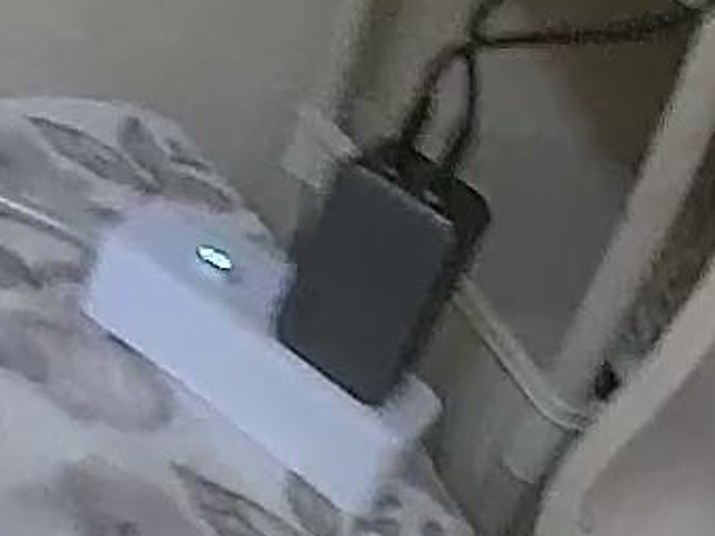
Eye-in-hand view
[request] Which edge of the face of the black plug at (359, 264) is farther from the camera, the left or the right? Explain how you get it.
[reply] Normal (right, down, forward): x=-0.29, y=0.31, z=-0.90
Result: Left.
